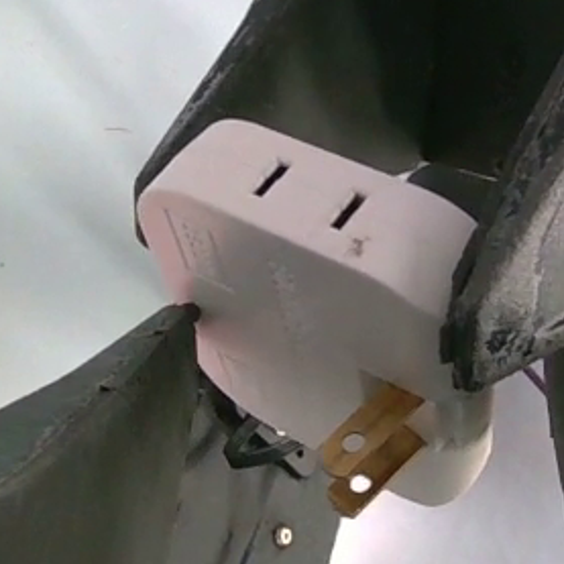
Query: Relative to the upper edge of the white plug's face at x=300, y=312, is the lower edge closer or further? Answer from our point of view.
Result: Further.
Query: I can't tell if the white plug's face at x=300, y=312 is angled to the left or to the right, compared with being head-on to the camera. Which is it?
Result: To the left.
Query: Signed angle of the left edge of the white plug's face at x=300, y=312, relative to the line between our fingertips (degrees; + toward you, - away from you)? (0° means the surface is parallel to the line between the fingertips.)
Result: -32
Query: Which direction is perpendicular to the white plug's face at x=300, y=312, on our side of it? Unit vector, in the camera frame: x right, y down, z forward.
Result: [-0.58, 0.64, -0.50]
